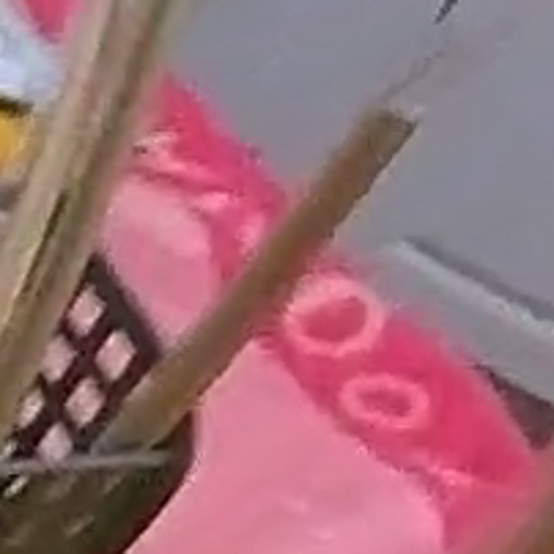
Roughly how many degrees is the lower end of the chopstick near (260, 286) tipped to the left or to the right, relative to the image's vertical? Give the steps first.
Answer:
Ends: lower (111, 461); upper (401, 105)
Result: 39° to the left
